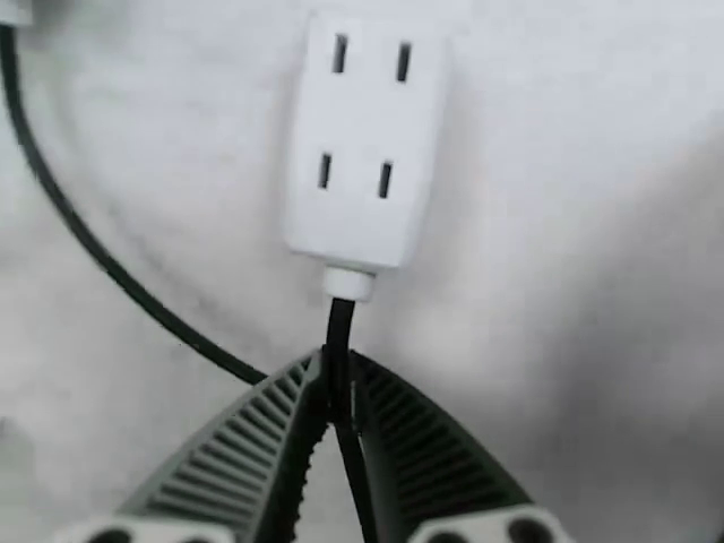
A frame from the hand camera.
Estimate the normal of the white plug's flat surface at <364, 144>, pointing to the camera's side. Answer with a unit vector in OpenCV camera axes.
x=-0.11, y=0.15, z=-0.98
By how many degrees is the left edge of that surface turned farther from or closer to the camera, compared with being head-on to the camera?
6° farther
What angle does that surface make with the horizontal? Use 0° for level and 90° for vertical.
17°
